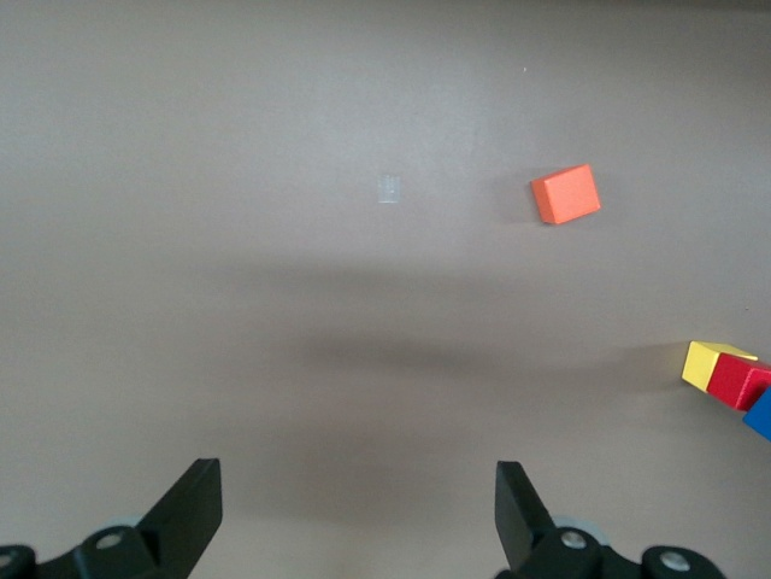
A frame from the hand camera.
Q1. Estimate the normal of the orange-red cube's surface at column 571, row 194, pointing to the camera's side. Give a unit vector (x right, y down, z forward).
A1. (0.02, 0.20, -0.98)

